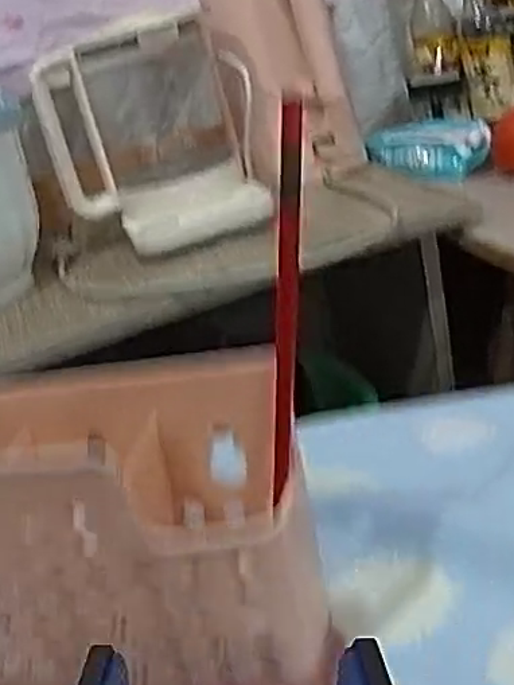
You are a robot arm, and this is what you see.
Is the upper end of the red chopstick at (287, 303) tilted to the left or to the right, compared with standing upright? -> To the right.
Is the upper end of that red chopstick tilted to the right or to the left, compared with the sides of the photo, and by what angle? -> 2 degrees to the right.
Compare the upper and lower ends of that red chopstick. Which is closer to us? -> The upper end.
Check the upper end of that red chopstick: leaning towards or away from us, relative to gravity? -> Away from us.
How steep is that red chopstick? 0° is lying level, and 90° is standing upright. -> 73 degrees.
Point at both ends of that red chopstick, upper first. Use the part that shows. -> (292, 100) and (279, 508)
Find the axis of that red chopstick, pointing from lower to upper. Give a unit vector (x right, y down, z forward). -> (0.02, -0.97, -0.24)
